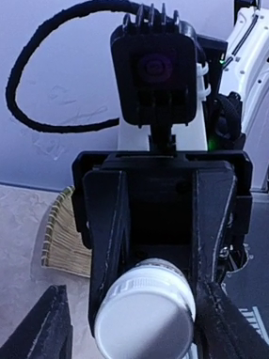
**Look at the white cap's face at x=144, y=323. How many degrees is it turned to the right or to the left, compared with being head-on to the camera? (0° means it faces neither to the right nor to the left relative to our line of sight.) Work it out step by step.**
Normal (right, down, forward): [-0.06, 0.03, -1.00]
Result: 2 degrees left

